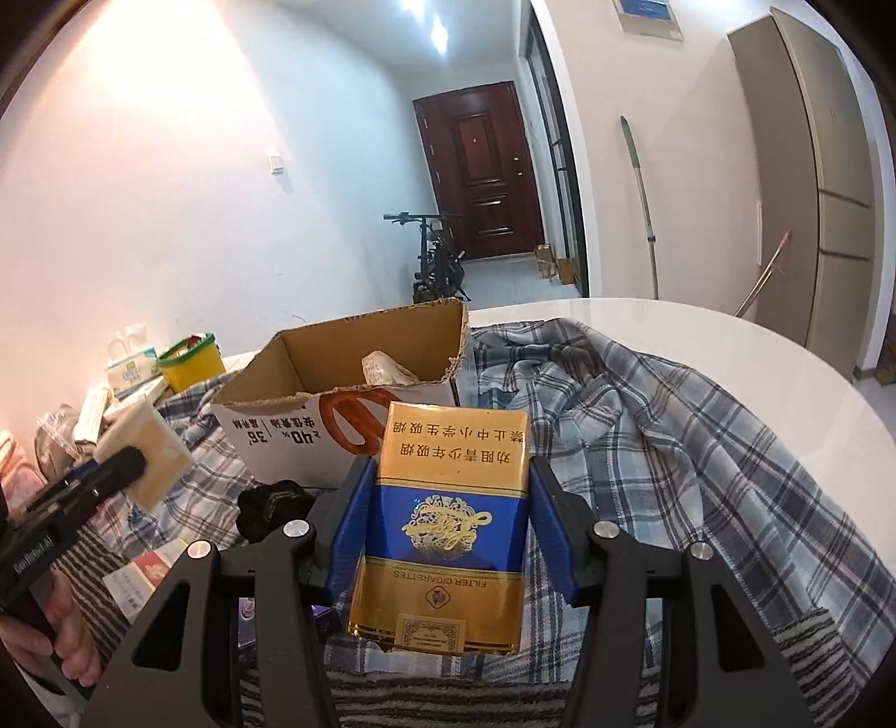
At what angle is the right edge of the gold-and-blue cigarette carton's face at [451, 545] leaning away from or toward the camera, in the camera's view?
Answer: toward by 2 deg
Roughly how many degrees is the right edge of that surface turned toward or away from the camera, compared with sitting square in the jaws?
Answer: toward by 3 deg
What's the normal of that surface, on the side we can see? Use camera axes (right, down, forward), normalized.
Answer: (-0.04, -0.52, -0.85)
